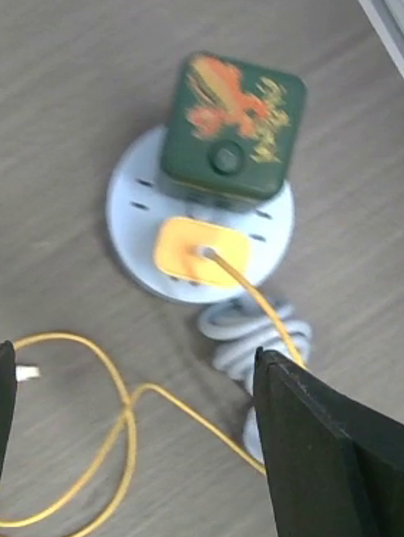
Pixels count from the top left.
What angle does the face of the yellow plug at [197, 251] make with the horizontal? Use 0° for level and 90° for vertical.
6°.

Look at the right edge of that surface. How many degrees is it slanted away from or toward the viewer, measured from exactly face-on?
6° away.

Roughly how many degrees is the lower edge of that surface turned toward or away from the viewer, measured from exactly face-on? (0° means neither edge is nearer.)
1° away.

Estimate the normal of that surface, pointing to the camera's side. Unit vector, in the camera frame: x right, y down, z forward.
x=0.12, y=0.05, z=-0.99

